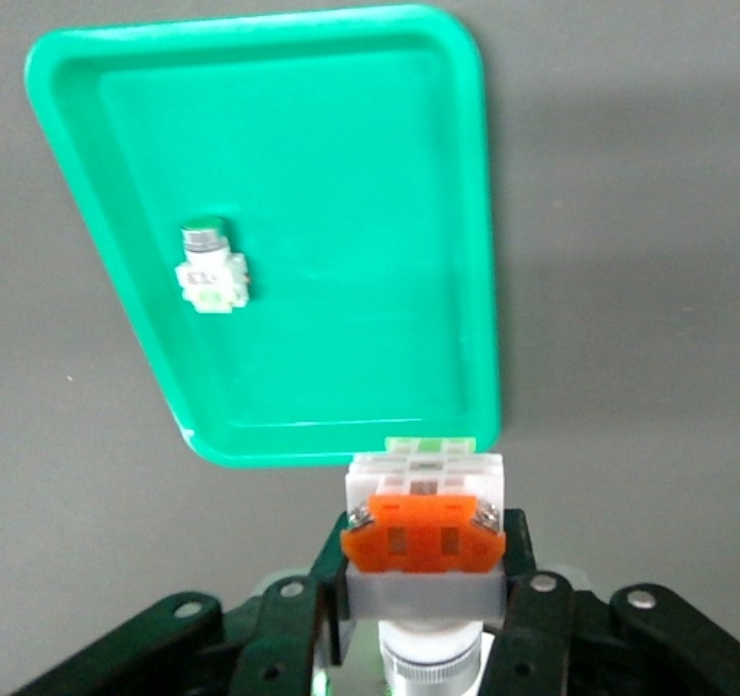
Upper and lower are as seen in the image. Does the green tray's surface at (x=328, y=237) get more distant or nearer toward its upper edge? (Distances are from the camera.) Nearer.
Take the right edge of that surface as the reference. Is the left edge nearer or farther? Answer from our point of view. Farther.
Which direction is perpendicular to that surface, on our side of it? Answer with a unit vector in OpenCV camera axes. x=-0.17, y=0.53, z=-0.83
